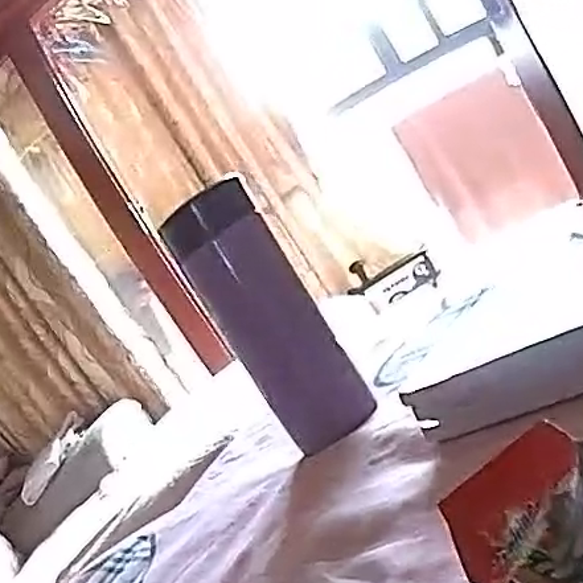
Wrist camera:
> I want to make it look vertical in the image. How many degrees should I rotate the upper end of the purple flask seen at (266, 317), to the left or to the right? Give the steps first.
Ends: upper (195, 194); lower (343, 440)
Result: turn it to the right by 31°
